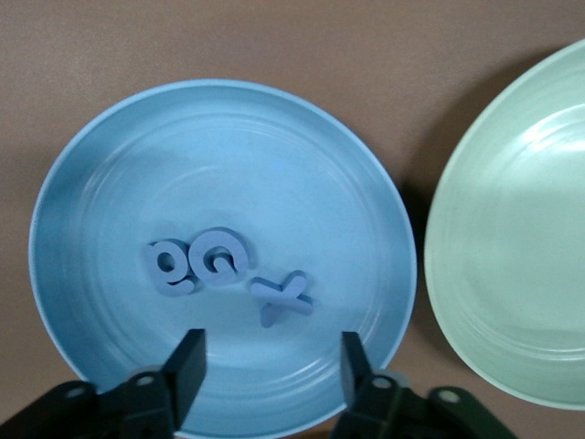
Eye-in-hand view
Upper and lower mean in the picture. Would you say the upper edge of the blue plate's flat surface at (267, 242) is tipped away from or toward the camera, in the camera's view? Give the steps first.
Normal (right, down, forward): [-0.02, 0.24, -0.97]
Result: Toward.
